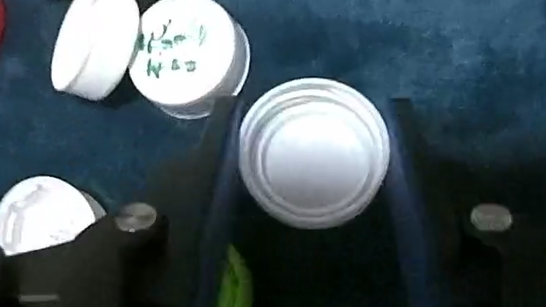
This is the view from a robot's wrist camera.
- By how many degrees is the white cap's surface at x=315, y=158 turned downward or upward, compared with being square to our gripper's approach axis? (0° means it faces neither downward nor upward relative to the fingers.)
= up by 36 degrees
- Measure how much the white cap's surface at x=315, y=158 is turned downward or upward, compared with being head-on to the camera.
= up by 3 degrees
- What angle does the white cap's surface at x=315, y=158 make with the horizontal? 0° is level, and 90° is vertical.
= 8 degrees
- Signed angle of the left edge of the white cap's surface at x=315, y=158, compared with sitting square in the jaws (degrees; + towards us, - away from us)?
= -6
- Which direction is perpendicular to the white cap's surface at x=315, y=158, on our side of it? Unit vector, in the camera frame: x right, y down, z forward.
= [-0.16, -0.07, -0.99]
